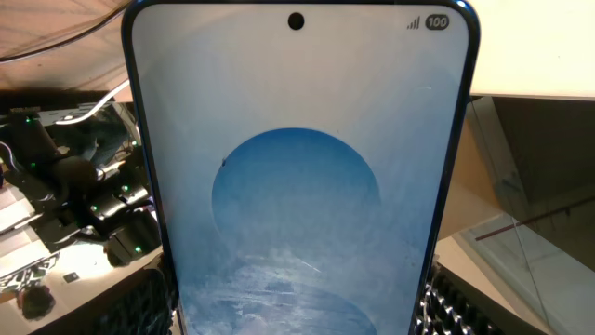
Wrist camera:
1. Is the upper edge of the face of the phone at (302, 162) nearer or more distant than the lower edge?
nearer
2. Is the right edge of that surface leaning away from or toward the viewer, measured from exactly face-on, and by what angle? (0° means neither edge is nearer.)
toward by 2°
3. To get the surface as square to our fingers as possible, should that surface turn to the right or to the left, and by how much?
turn it right by 3°
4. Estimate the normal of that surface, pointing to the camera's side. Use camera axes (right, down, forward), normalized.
[-0.06, 0.37, -0.93]
